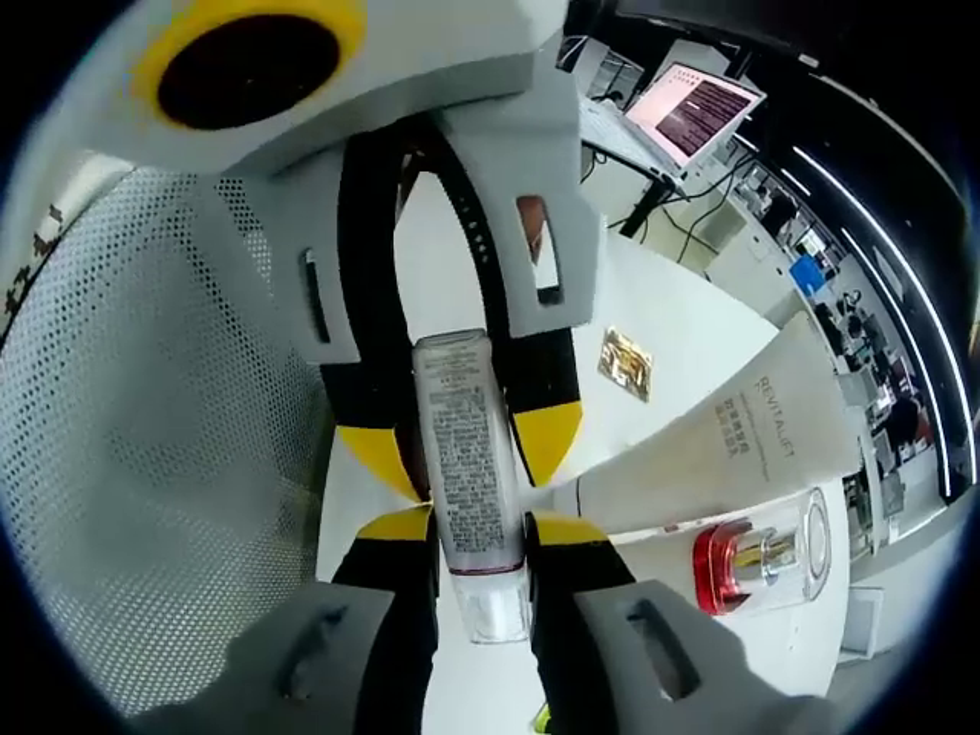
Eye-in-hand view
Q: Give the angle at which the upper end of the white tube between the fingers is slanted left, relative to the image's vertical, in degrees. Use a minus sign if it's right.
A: 10
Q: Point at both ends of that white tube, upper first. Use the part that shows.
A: [449, 333] and [505, 642]
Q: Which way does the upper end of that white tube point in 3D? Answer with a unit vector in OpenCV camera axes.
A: x=-0.16, y=-0.98, z=0.12
